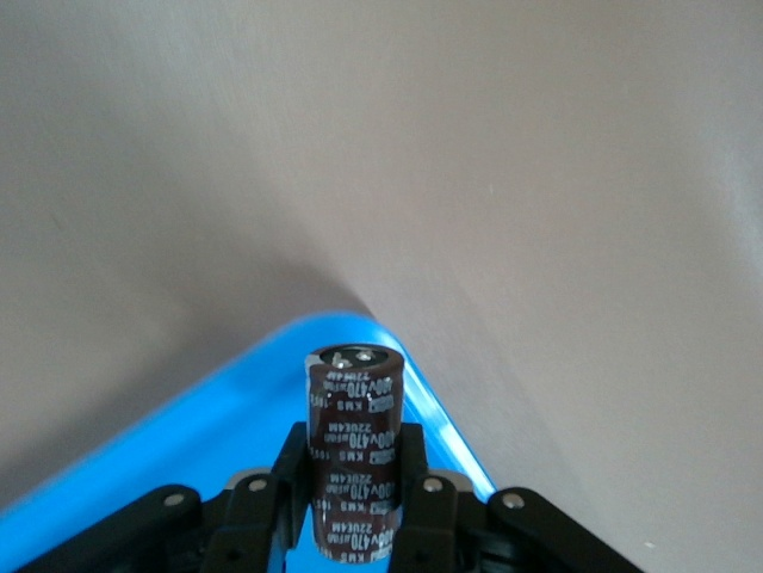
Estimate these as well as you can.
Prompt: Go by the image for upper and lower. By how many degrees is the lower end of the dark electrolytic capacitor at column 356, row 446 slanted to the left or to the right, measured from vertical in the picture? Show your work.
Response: Ends: lower column 351, row 562; upper column 360, row 344
Result: Left by 2 degrees

